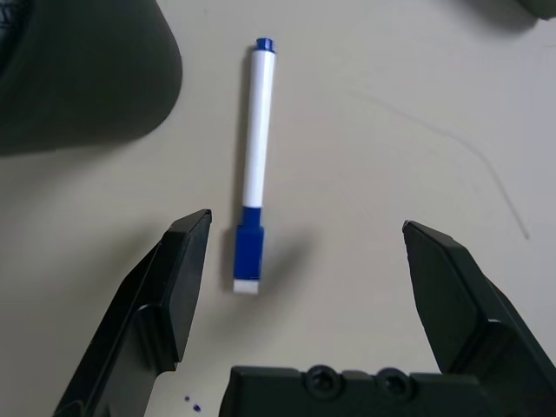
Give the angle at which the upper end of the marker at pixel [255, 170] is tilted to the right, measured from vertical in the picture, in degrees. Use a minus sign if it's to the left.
4
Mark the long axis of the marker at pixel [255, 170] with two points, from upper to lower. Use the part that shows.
[265, 38] and [245, 293]
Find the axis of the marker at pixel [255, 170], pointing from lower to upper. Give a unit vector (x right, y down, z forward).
[0.09, -0.99, -0.13]
